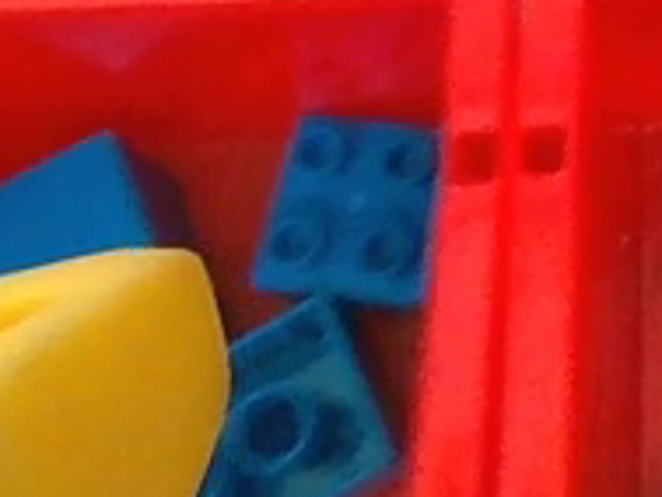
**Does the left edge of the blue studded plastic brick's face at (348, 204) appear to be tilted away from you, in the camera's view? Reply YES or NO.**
YES

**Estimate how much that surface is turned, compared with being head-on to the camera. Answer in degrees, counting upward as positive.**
7

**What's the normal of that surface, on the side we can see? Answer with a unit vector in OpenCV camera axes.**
x=-0.28, y=-0.08, z=-0.96

